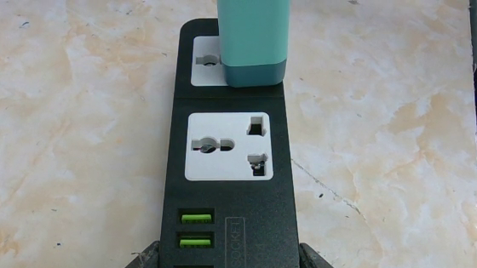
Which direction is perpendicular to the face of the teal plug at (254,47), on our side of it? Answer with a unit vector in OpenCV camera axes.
(-0.01, 0.66, -0.75)
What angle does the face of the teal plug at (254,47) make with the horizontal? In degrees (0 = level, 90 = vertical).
81 degrees
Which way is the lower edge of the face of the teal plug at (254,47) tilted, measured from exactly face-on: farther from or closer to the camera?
farther
